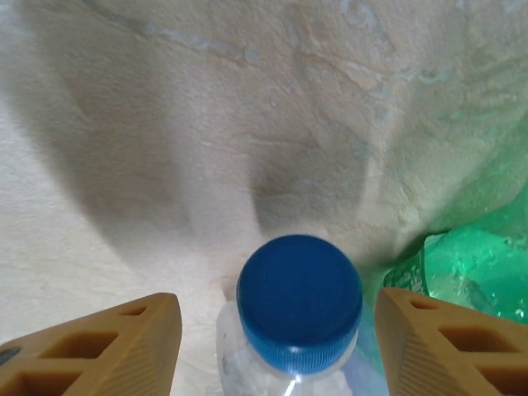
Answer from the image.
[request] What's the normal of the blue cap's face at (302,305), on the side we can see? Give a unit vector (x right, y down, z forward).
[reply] x=0.09, y=-0.44, z=-0.89
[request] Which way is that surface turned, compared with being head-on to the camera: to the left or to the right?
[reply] Right
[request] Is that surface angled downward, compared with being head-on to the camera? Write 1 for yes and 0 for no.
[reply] 0
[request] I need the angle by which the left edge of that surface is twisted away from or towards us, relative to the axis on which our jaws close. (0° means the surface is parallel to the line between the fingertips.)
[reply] 7° towards
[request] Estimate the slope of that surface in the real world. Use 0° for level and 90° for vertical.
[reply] 76°
